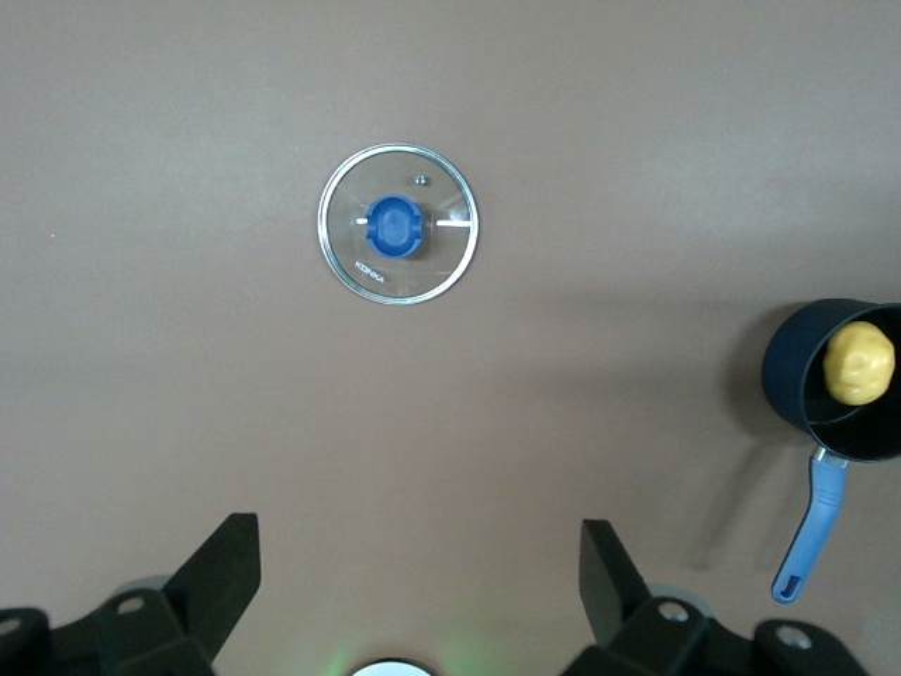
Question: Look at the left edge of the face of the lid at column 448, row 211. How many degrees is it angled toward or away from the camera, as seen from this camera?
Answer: 0°

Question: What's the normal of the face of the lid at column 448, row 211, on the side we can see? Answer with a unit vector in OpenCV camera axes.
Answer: [0.00, 0.20, -0.98]

